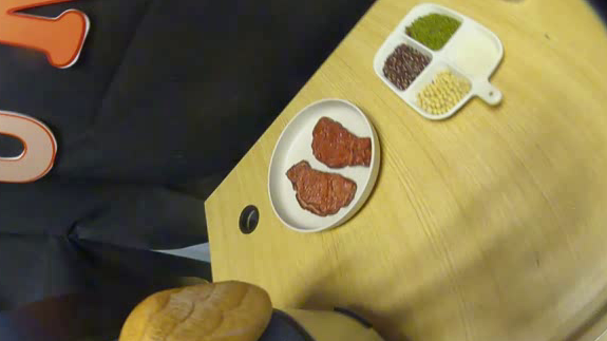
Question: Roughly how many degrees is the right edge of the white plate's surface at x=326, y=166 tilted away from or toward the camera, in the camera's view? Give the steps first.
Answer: Normal (right, down, forward): x=-0.74, y=-0.27, z=-0.62
Result: 46° toward the camera

